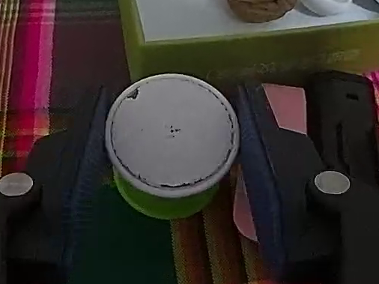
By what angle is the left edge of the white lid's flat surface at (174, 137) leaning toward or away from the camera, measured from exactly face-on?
toward the camera by 4 deg
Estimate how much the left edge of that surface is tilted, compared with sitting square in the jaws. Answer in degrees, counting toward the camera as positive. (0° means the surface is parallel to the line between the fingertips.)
2
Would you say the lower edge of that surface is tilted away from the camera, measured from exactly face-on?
no
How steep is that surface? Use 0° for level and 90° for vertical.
7 deg
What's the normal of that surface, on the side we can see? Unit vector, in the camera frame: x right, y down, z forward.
[0.09, -0.32, -0.94]
